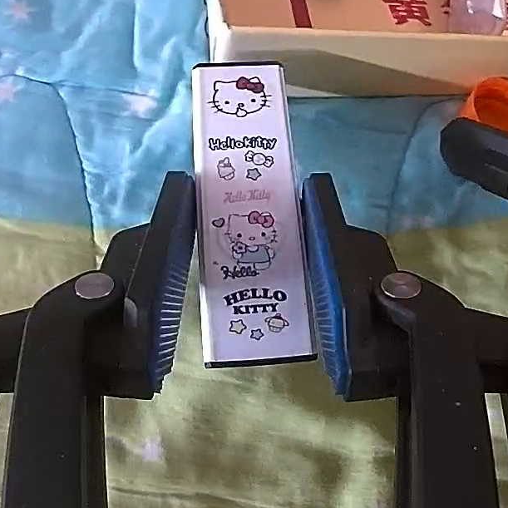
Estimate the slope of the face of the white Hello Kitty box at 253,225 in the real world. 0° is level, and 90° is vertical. 10 degrees
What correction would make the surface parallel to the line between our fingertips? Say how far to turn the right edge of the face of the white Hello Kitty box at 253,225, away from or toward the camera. 0 degrees
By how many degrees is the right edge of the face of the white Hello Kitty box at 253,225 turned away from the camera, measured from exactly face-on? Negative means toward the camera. 1
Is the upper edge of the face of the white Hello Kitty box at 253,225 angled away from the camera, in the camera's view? yes
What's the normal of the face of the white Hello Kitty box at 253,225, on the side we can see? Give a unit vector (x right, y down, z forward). x=0.02, y=-0.20, z=-0.98
